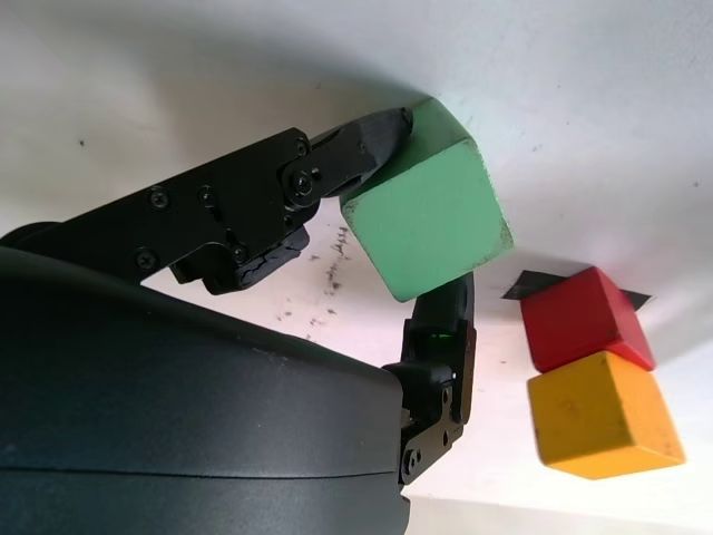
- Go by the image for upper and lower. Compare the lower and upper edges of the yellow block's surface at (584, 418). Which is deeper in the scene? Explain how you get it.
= Normal (right, down, forward): x=-0.83, y=-0.35, z=-0.44
Result: The upper edge.
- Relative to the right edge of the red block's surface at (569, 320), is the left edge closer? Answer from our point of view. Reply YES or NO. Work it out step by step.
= Normal (right, down, forward): x=-0.75, y=-0.45, z=-0.48
Result: NO
